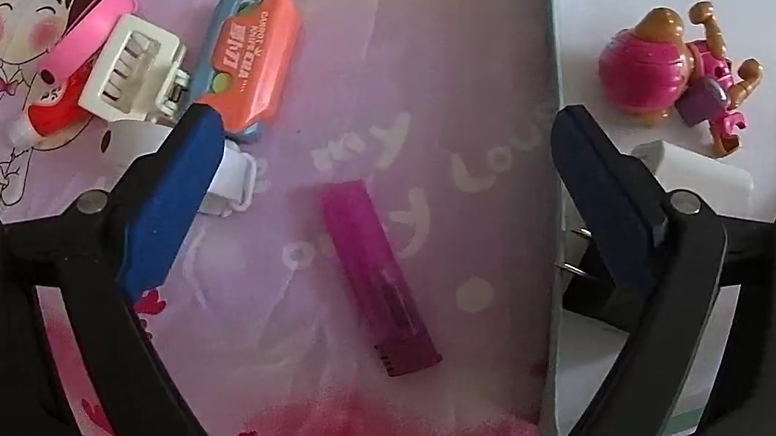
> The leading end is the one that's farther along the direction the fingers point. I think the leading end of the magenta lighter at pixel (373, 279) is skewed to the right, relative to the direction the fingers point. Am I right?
No.
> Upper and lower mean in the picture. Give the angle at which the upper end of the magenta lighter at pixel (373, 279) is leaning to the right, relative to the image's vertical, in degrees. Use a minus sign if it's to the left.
-23
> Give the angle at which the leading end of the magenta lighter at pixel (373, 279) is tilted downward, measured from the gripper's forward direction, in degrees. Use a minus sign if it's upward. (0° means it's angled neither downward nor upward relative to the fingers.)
-34
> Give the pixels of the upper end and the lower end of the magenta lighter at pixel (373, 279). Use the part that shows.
(335, 182) and (415, 373)
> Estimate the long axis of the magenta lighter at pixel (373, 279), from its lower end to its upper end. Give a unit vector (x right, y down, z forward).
x=-0.37, y=-0.91, z=0.17
